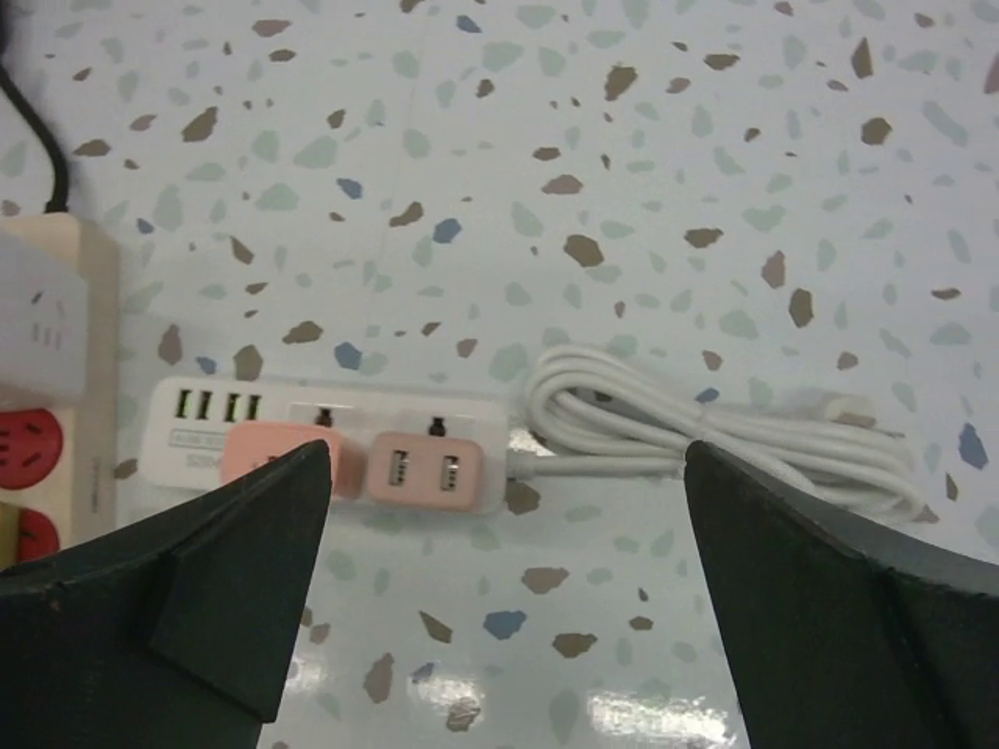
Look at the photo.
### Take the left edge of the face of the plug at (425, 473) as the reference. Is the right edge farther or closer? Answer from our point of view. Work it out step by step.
Normal (right, down, forward): x=-0.12, y=-0.21, z=-0.97
Result: closer

